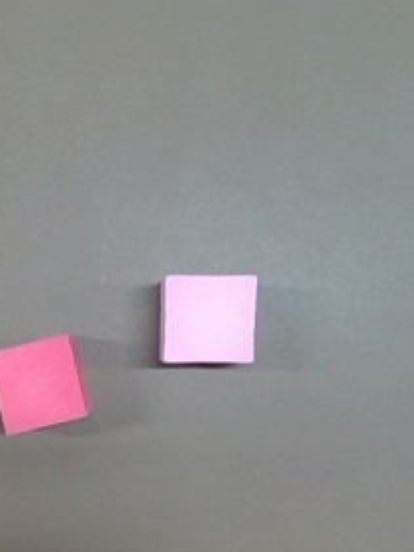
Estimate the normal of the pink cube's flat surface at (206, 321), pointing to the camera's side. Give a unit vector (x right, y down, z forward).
[0.07, -0.08, -0.99]
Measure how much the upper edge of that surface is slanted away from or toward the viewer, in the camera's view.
2 degrees away from the viewer
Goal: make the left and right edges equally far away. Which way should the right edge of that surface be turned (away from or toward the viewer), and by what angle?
turn it 4 degrees toward the viewer
